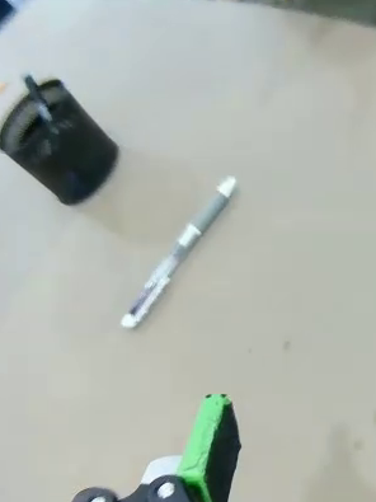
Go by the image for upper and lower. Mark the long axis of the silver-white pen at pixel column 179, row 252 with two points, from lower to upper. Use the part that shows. column 125, row 328 and column 236, row 179
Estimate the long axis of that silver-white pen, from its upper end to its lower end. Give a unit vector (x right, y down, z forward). [-0.60, 0.80, -0.07]
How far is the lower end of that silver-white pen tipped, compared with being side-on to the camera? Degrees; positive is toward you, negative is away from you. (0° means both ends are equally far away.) 3
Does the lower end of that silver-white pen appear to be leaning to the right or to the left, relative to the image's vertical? left
